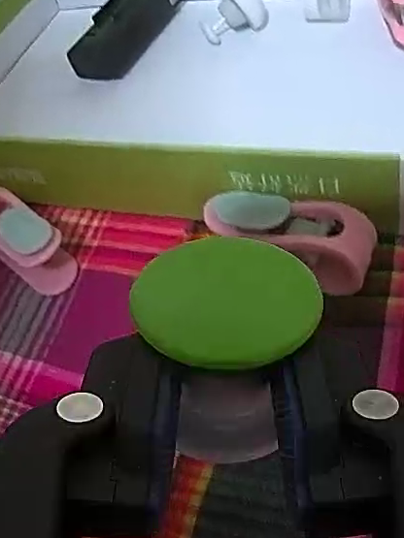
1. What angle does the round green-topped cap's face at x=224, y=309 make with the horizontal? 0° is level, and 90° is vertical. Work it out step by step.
Normal (right, down, forward): [-0.11, -0.71, -0.70]
Up: [-0.24, -0.56, -0.79]
Result: 12°
